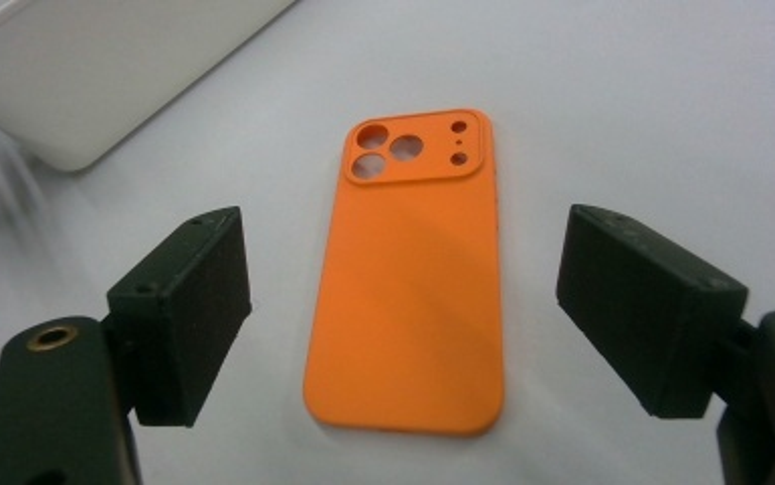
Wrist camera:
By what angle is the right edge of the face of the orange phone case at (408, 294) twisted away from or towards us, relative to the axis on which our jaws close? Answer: 14° towards us
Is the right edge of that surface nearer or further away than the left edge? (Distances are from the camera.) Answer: nearer
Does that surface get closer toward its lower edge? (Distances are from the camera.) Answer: yes
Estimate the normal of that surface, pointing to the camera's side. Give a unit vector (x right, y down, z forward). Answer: [-0.21, -0.49, -0.85]
